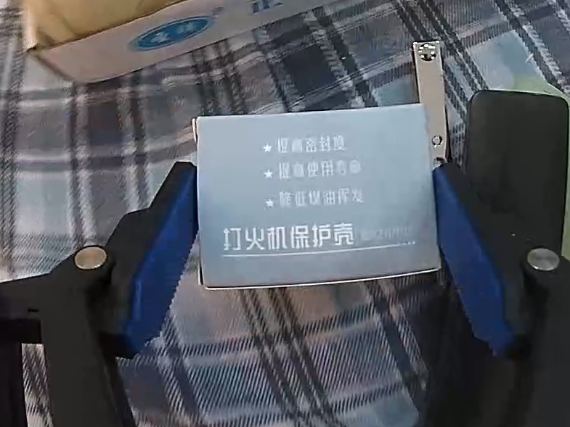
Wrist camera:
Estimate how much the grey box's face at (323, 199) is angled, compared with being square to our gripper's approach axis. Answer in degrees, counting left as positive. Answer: -3
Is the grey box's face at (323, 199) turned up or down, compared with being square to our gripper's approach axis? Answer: Up.
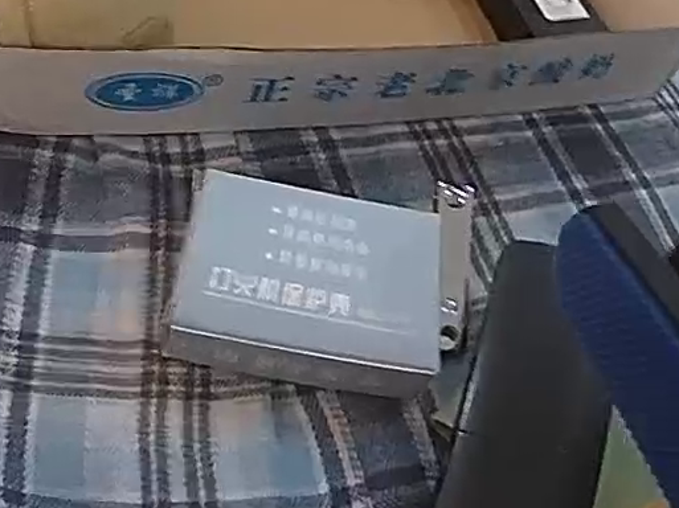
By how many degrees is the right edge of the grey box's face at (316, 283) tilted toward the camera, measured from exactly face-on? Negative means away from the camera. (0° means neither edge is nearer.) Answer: -17
